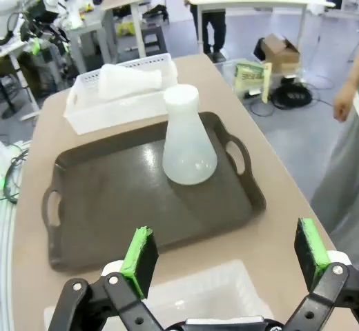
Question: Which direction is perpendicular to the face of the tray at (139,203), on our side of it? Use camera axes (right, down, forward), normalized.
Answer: [-0.14, -0.64, -0.76]

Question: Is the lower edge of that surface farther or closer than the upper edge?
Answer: closer

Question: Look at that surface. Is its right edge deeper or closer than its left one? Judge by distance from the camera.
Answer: closer

